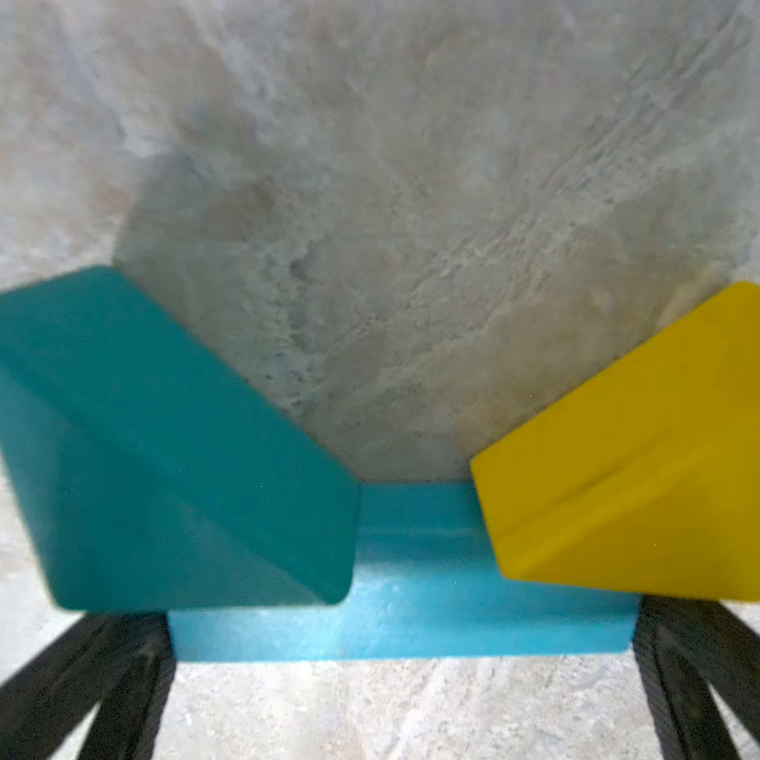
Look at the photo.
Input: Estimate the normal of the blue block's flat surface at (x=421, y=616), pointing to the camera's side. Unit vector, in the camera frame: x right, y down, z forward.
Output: (-0.01, 0.44, -0.90)
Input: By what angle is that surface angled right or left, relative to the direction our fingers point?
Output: 2° right.
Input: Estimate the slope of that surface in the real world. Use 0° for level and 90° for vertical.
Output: 6°.
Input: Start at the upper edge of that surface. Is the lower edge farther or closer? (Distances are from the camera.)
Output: Farther.
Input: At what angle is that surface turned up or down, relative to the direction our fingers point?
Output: 3° up.
